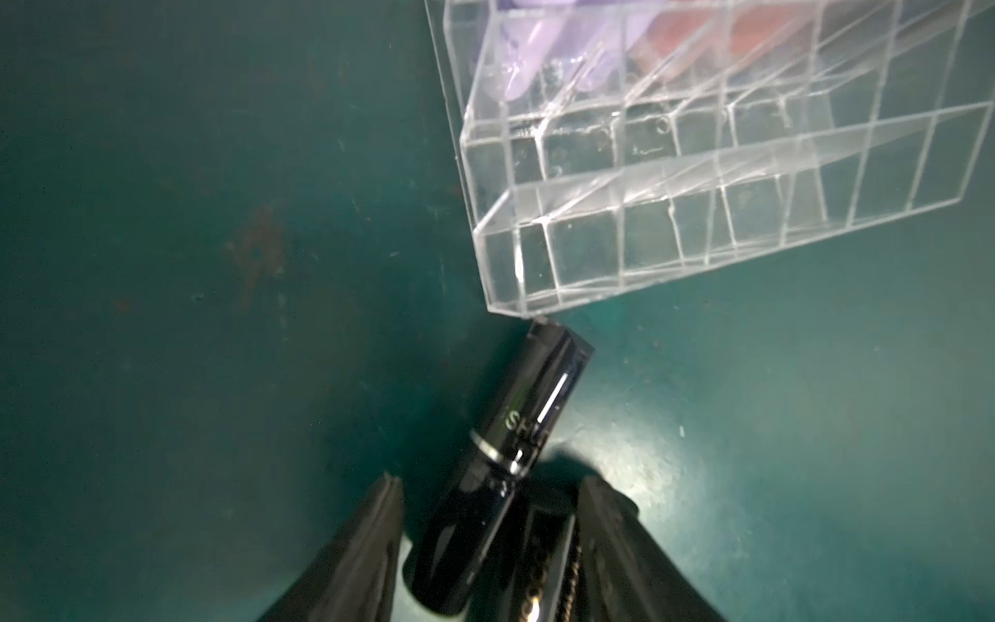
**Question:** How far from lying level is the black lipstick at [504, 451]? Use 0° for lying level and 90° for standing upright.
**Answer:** 0 degrees

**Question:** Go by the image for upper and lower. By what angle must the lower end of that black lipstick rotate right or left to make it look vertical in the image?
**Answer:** turn it right by 27 degrees

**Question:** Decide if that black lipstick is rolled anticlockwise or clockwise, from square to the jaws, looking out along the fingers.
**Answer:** clockwise

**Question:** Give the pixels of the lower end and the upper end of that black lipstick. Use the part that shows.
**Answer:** [426, 607] and [566, 328]

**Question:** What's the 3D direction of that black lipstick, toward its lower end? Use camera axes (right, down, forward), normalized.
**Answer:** (-0.49, 0.87, -0.10)

